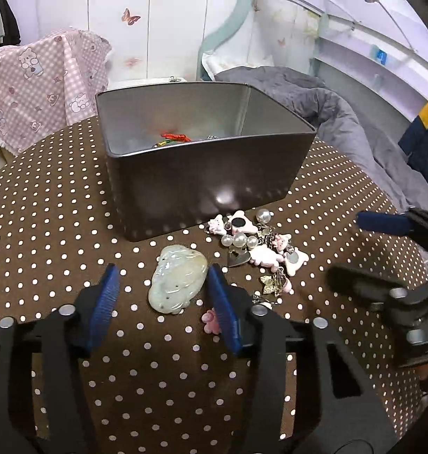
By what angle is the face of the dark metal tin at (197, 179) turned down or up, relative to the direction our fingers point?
36° down
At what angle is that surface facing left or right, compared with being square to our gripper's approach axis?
22° right
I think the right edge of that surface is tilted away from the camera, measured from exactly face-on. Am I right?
Yes
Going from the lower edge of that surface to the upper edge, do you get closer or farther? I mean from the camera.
Closer
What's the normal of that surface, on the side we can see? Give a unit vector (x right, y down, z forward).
[0.44, 0.77, -0.46]
